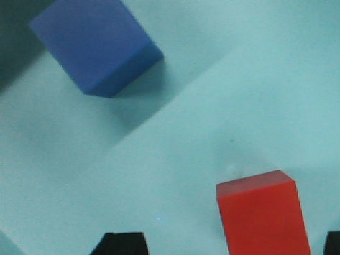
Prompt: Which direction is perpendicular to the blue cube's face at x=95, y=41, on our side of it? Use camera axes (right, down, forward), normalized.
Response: (-0.06, 0.00, -1.00)

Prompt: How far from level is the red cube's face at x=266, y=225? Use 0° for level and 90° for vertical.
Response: 2 degrees

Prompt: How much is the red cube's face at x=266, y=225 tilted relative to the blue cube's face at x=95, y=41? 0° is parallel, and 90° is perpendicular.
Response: 3 degrees

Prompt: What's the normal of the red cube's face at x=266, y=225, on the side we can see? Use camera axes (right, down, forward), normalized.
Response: (-0.08, -0.04, -1.00)

